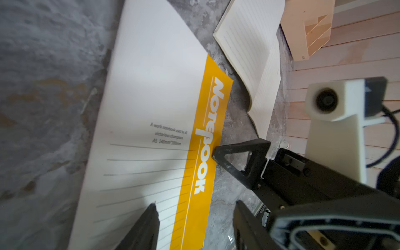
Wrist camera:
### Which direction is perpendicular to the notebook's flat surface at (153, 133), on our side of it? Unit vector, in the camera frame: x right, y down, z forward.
[0.75, 0.11, -0.66]

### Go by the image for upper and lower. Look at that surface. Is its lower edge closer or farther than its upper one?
Farther.

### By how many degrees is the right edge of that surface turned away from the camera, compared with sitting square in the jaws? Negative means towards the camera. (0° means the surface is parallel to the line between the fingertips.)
47

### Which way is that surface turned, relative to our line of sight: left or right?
Right.

